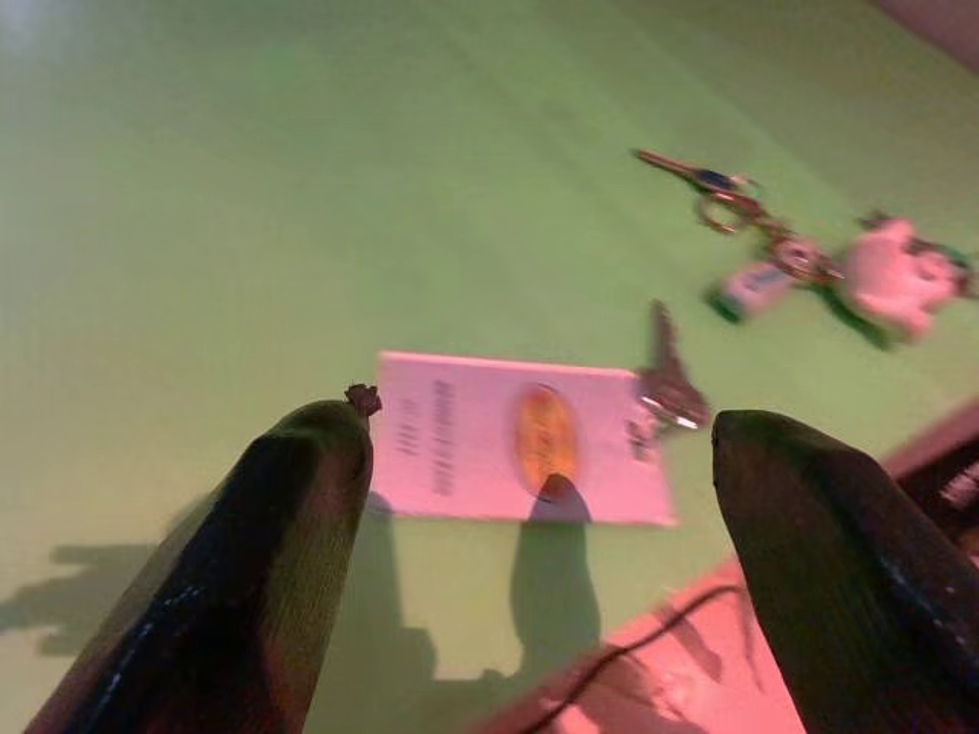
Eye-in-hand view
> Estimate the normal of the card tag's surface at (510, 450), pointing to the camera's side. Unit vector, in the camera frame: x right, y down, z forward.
(0.15, -0.60, -0.78)
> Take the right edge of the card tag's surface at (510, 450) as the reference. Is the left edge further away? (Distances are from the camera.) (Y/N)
N
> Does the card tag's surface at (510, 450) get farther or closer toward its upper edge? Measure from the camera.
Farther
